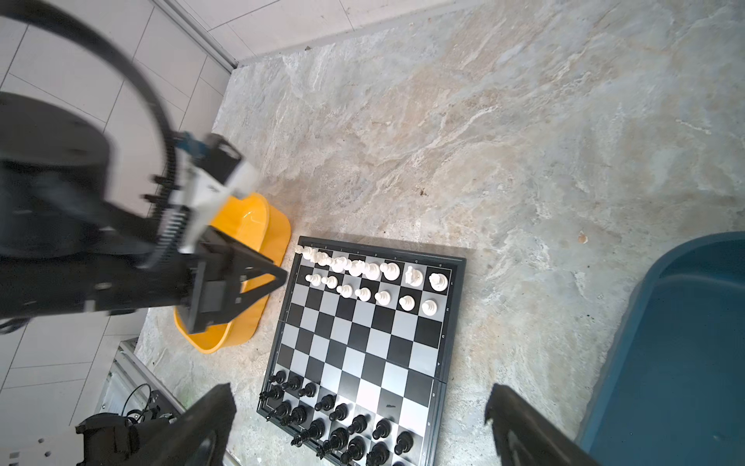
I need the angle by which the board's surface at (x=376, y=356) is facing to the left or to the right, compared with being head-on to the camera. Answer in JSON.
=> {"direction": "left", "degrees": 25}
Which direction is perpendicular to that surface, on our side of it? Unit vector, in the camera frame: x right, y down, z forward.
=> [-0.43, -0.28, -0.86]
